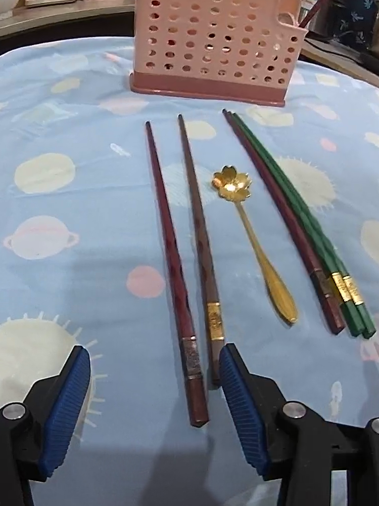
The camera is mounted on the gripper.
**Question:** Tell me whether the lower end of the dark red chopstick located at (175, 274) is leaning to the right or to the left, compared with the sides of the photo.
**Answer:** to the right

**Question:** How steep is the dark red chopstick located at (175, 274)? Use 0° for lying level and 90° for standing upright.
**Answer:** 1°

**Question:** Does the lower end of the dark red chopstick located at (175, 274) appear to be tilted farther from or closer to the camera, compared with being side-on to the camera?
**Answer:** closer to the camera

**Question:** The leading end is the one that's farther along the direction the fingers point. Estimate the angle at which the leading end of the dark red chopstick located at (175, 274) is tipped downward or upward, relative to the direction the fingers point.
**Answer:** upward by 39°

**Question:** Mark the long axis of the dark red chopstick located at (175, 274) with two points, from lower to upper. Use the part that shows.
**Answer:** (200, 426) and (147, 121)

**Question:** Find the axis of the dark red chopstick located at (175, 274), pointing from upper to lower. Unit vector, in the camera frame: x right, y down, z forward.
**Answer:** x=0.17, y=0.78, z=-0.60

